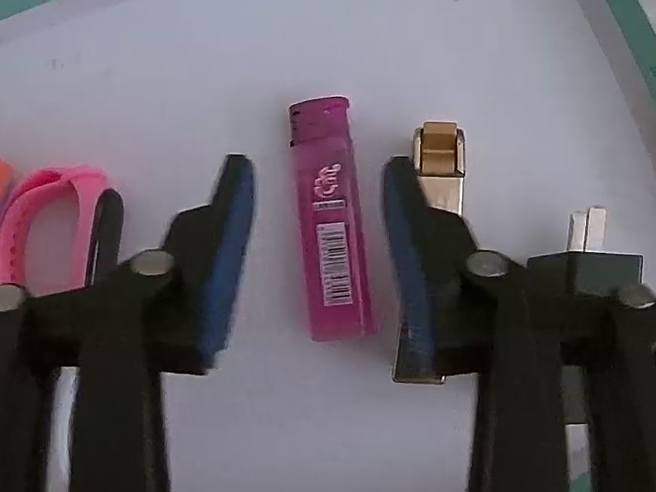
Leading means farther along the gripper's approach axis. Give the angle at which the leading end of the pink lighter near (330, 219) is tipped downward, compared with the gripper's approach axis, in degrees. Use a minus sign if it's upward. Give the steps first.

Ends: upper (317, 98); lower (342, 339)
Axis, lower to upper (right, down, forward): x=-0.10, y=-0.99, z=0.01
Fingers: x=-0.03, y=-0.62, z=0.78
Result: -50

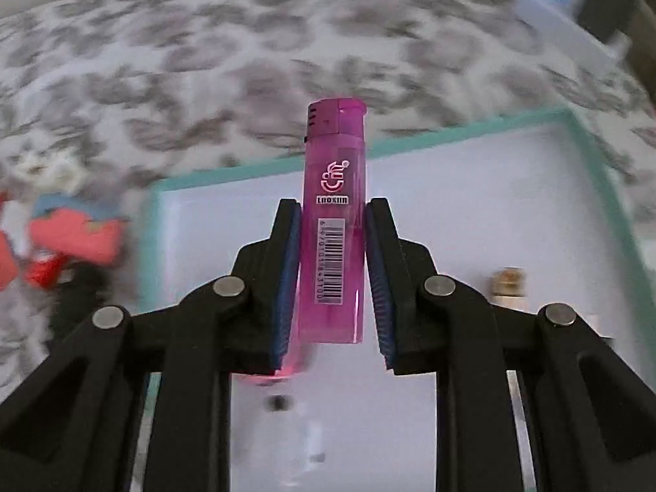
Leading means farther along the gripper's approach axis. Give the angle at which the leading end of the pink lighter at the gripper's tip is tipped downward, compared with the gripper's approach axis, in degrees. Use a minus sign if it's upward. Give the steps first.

Ends: upper (337, 98); lower (329, 343)
Axis, lower to upper (right, down, forward): x=0.03, y=-1.00, z=-0.02
Fingers: x=0.00, y=-0.57, z=0.82
Result: -56

